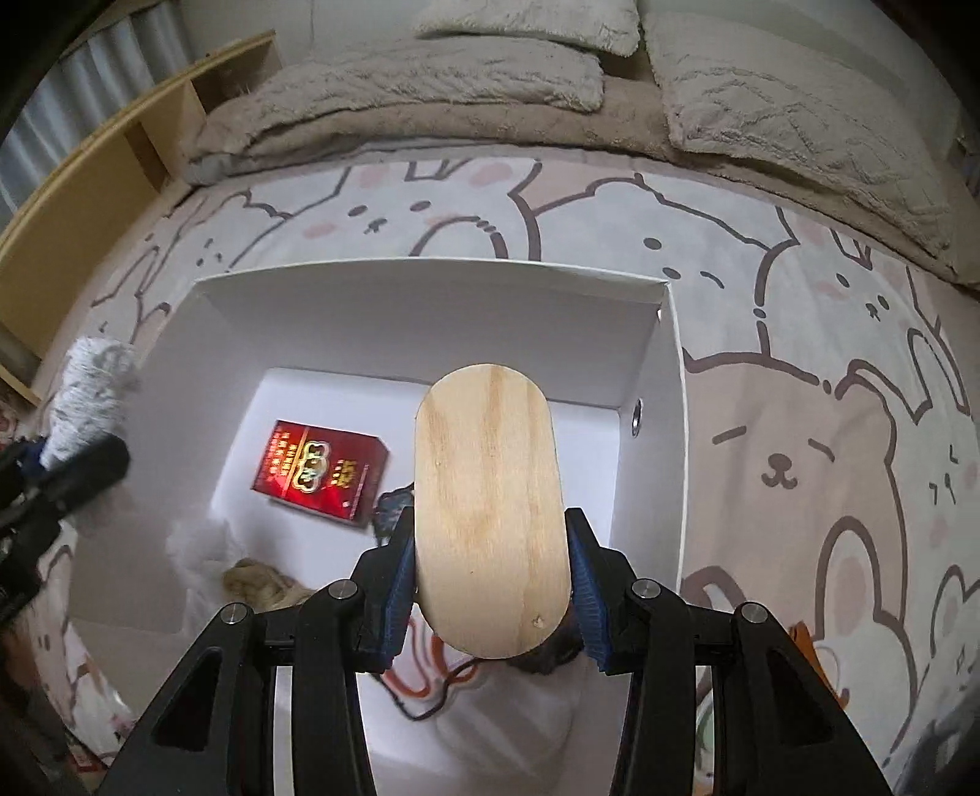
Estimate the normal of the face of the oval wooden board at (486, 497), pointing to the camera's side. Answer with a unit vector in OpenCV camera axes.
x=-0.07, y=-0.50, z=-0.86
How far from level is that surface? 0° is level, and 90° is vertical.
2°.
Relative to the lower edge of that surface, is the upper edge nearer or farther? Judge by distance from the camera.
Farther.
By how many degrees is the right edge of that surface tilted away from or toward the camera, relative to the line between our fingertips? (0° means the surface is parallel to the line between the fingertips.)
4° toward.
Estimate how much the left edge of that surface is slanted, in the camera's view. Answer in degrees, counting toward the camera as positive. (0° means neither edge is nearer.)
-5
